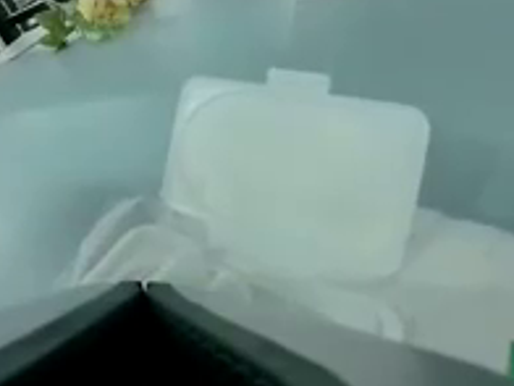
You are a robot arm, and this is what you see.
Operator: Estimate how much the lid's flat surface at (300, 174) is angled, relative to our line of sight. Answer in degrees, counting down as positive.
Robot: 1
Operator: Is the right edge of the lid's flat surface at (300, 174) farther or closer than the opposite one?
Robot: closer
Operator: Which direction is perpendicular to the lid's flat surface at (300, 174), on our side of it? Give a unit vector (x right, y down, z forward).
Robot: (-0.29, 0.06, -0.95)
